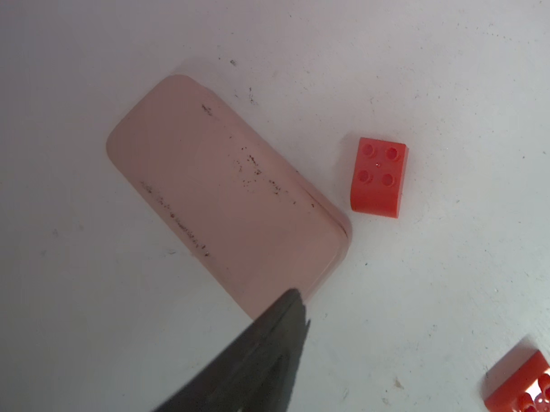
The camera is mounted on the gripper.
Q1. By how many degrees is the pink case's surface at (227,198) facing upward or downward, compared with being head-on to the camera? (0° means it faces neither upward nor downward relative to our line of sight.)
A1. up by 3 degrees

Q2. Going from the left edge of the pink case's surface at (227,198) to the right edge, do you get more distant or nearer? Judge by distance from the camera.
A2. nearer

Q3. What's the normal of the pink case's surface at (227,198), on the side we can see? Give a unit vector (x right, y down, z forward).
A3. (-0.42, -0.02, -0.91)

